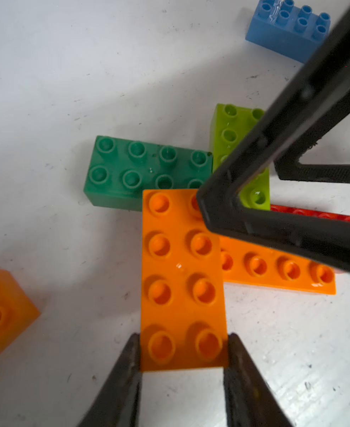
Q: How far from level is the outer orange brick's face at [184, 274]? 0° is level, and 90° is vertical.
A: 3°
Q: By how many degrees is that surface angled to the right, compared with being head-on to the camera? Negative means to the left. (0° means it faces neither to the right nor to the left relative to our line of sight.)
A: 2
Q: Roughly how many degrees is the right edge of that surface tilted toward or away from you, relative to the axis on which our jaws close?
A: 2° away from me
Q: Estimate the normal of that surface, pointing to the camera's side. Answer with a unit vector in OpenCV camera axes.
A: (0.00, -0.30, -0.95)
